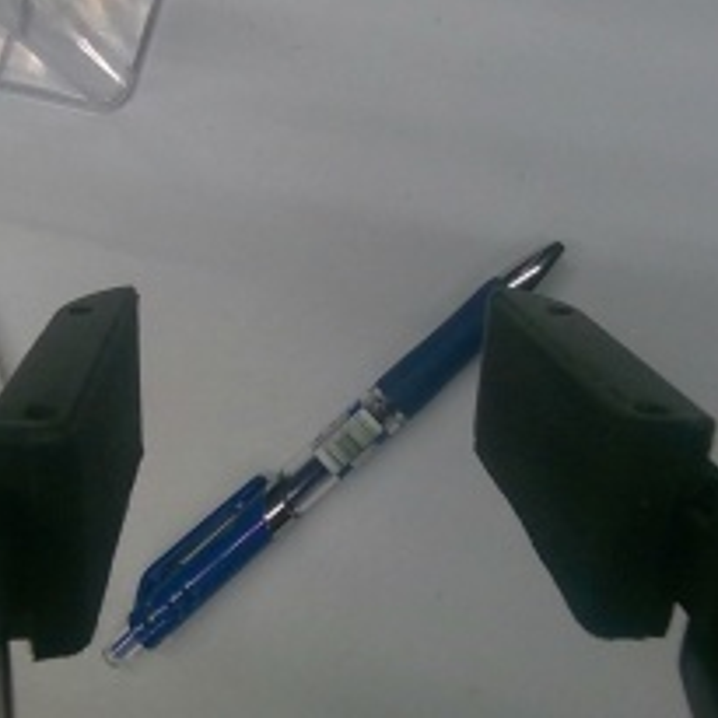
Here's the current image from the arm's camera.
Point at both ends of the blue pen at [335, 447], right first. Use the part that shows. [561, 245] and [103, 652]
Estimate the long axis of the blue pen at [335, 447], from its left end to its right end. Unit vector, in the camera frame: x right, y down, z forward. (0.74, -0.67, -0.05)
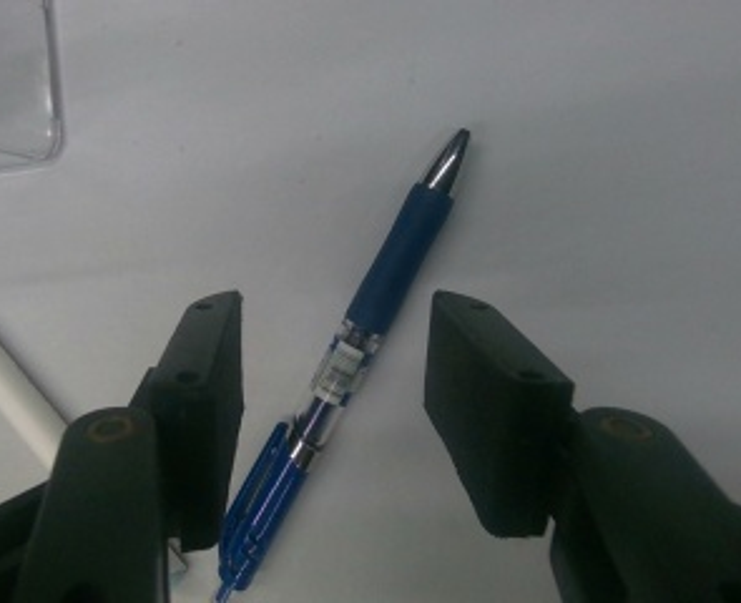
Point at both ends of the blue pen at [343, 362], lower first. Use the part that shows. [213, 599] and [468, 133]
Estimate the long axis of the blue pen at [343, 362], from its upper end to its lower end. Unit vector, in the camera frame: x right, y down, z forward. (-0.47, 0.87, 0.16)
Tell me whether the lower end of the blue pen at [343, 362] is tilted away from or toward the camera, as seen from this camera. away
